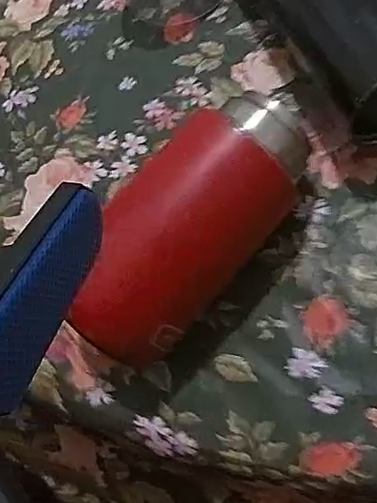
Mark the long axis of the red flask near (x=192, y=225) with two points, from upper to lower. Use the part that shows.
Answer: (x=288, y=100) and (x=96, y=348)
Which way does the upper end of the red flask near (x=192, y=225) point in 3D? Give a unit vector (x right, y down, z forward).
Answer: (0.61, -0.79, 0.02)
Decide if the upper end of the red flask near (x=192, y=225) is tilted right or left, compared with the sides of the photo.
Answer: Right
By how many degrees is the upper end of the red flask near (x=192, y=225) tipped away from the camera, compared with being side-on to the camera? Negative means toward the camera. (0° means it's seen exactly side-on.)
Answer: 4
